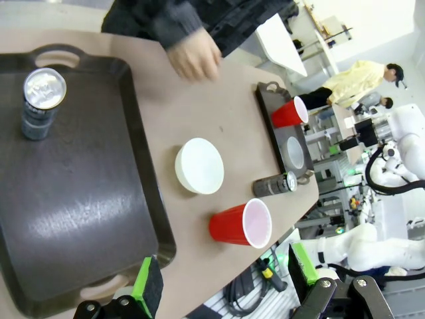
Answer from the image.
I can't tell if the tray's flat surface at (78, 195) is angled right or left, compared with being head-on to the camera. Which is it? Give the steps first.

Normal (right, down, forward): [0.71, -0.24, -0.66]
Result: Right.

